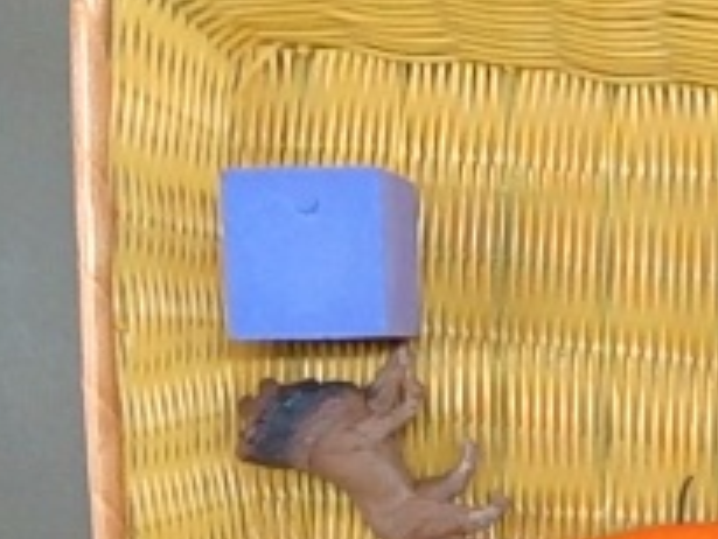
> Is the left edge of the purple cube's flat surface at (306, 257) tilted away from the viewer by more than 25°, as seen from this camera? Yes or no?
No.
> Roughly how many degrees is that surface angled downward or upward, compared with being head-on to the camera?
Up by 6°.
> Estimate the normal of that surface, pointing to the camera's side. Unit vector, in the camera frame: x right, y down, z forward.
[-0.22, -0.09, -0.97]
